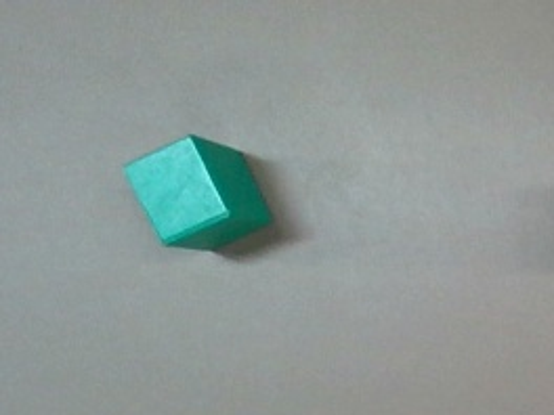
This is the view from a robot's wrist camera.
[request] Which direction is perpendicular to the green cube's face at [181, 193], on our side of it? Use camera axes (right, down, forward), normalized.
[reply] (-0.46, -0.09, -0.88)
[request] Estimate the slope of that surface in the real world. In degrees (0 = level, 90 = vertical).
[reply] 0°.
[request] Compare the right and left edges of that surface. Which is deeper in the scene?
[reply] Left.
